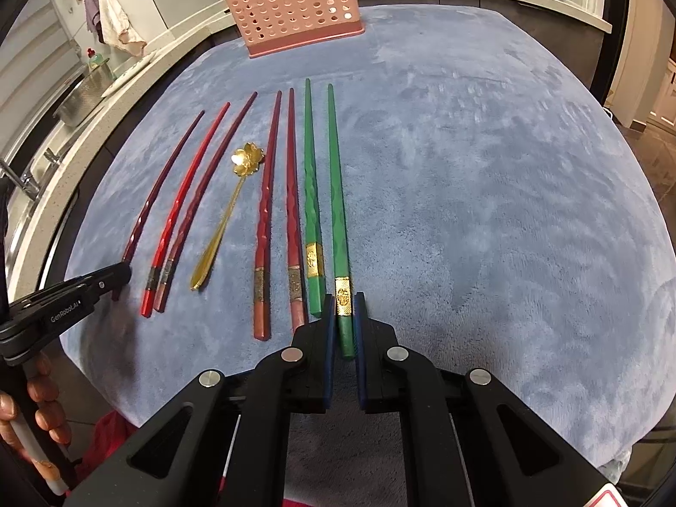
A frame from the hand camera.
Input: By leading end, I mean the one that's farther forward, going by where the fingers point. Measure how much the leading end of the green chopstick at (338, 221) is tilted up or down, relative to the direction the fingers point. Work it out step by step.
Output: Ends: upper (330, 83); lower (347, 359)
Axis, lower to upper (right, down, forward): [-0.05, -0.88, 0.47]
Fingers: [0.02, -0.31, 0.95]
Result: Up by 44°
